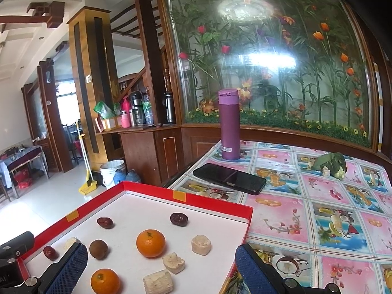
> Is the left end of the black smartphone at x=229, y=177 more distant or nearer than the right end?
More distant.
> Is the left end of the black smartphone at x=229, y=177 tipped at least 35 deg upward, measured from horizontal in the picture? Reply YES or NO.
NO
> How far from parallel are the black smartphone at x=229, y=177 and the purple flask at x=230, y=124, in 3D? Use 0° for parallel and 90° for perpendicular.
87 deg.
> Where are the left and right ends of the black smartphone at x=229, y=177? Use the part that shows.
x=194, y=167 and x=264, y=188
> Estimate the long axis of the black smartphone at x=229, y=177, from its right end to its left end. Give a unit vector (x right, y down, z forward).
[-0.82, -0.14, 0.56]
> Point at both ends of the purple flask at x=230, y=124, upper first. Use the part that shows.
x=227, y=88 and x=230, y=160
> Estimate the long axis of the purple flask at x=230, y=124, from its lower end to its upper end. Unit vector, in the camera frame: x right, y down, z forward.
[-0.05, -0.97, -0.23]
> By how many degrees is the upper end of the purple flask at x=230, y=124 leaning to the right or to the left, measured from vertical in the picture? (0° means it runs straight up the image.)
2 deg left.
